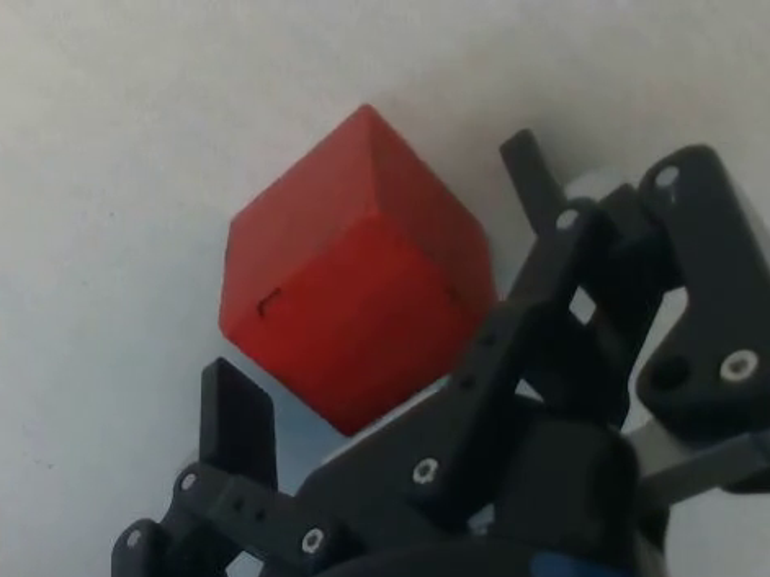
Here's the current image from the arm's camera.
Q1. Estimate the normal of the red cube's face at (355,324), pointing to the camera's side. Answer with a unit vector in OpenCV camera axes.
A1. (0.03, 0.55, -0.83)

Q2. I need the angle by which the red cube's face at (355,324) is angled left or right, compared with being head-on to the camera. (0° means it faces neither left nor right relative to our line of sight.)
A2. Right by 1 deg

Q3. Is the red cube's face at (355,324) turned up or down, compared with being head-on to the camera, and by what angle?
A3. Down by 36 deg

